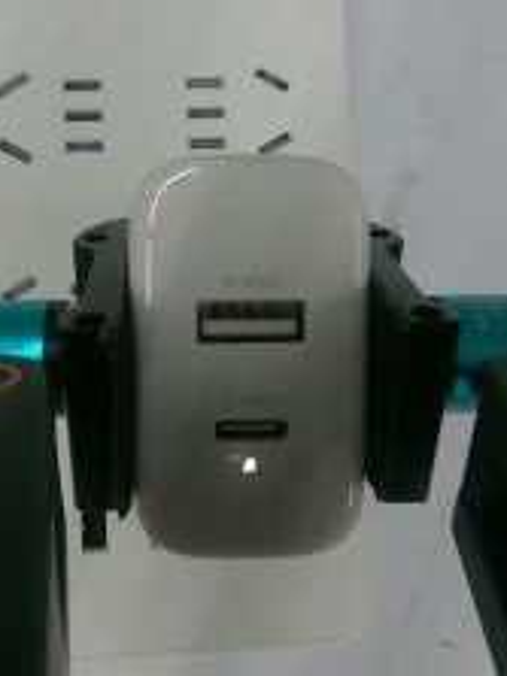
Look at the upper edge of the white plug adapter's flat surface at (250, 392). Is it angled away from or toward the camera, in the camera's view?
toward
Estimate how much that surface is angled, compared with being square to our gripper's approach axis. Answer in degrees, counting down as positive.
-11
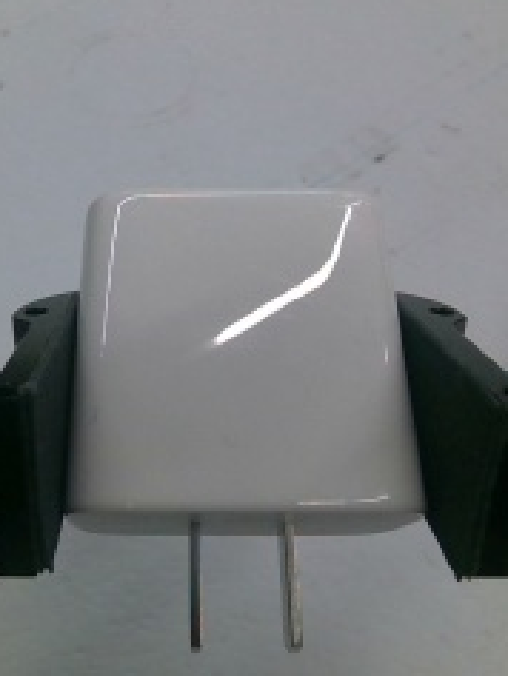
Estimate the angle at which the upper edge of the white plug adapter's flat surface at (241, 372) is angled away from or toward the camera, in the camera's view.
away by 23°
